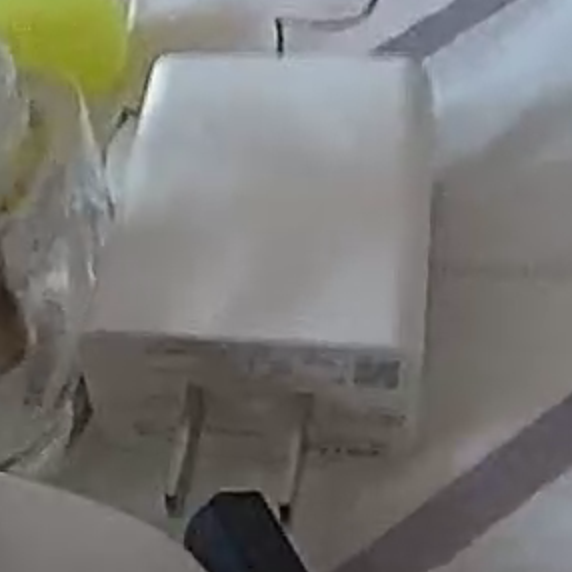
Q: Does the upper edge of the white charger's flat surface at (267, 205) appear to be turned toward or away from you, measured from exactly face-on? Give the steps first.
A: Normal (right, down, forward): x=-0.03, y=-0.67, z=-0.74
Result: Away
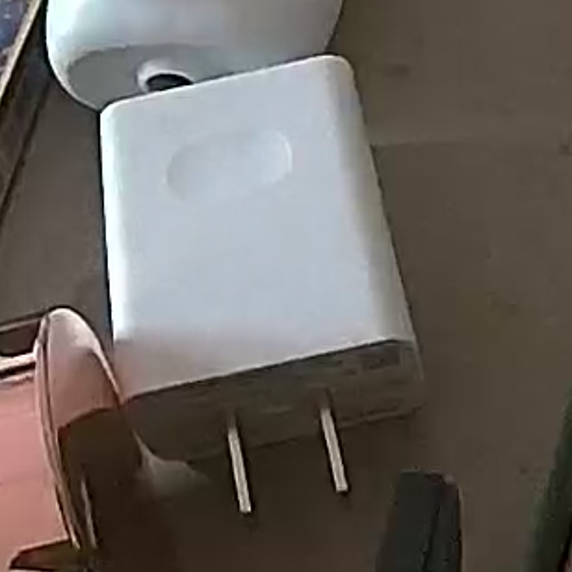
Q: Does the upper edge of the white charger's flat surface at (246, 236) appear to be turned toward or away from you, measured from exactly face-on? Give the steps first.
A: Normal (right, down, forward): x=-0.17, y=-0.49, z=-0.86
Result: Away
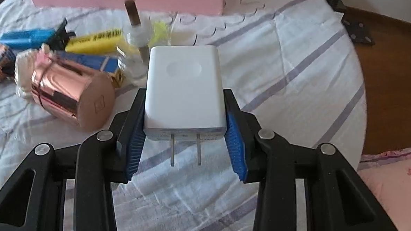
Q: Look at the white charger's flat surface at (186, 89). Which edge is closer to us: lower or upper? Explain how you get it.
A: Normal (right, down, forward): x=0.05, y=-0.36, z=-0.93
Result: Lower
